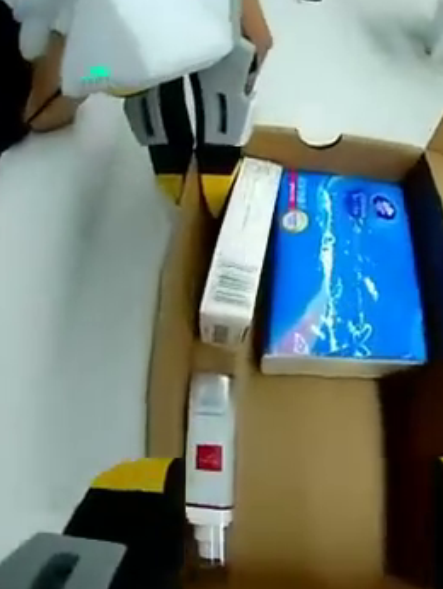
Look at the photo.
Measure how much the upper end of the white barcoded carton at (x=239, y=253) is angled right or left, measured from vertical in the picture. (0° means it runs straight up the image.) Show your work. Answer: Ends: upper (x=265, y=161); lower (x=217, y=346)
Result: right by 14°
